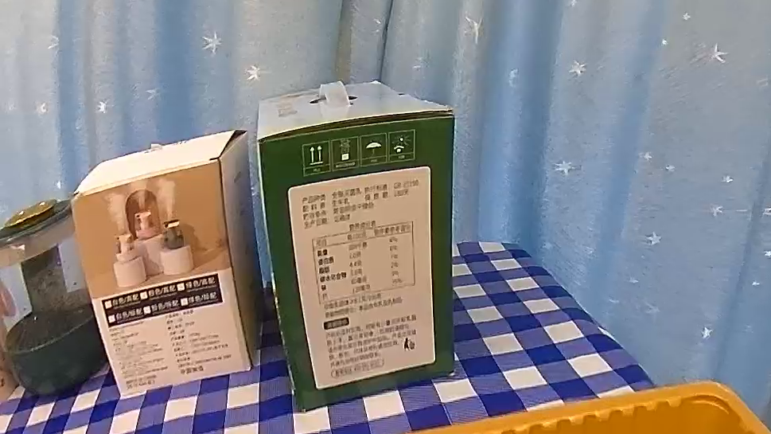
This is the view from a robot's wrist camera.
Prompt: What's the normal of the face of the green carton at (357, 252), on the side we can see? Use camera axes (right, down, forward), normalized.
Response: [0.20, 0.29, -0.94]

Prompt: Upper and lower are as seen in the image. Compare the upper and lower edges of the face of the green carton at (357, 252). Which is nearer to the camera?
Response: upper

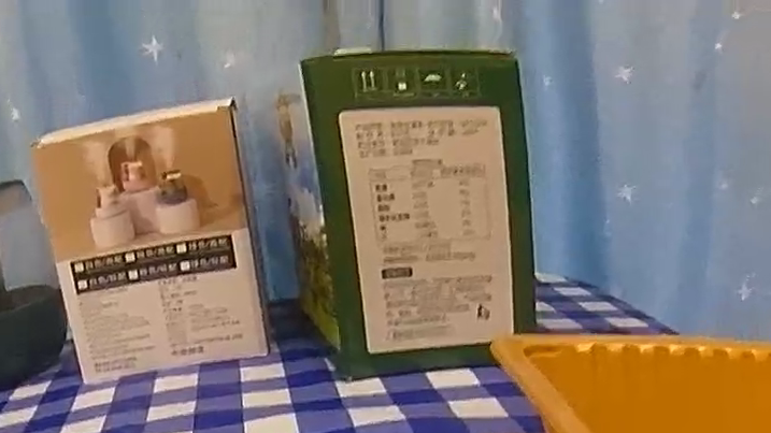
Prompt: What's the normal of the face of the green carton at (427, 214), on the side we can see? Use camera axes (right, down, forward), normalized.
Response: [0.24, 0.11, -0.96]

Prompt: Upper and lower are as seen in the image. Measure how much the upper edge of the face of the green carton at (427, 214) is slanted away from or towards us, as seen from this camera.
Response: 6 degrees towards

